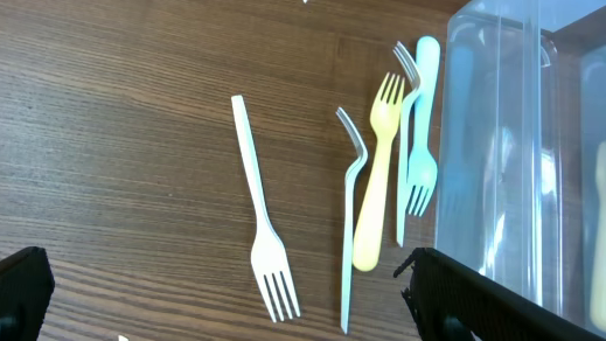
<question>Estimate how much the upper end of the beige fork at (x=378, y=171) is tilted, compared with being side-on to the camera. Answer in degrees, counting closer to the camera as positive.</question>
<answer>-14</answer>
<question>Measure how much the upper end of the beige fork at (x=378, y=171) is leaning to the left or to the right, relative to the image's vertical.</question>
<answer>to the right by 8 deg</answer>
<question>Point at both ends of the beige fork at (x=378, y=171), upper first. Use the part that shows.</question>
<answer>(x=392, y=74) and (x=364, y=271)</answer>
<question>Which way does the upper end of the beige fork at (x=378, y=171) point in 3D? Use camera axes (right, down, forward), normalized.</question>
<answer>x=0.20, y=-0.96, z=0.21</answer>
